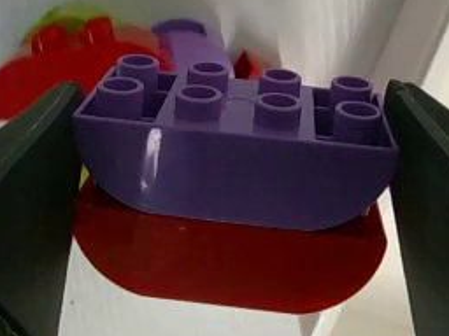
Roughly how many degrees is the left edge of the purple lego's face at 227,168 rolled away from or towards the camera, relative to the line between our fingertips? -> 4° away
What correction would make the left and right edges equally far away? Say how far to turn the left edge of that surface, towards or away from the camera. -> turn it 6° towards the camera
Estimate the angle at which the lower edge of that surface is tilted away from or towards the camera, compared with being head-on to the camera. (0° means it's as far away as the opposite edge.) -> 27° away
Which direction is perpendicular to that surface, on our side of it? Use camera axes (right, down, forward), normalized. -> x=-0.09, y=0.45, z=-0.89
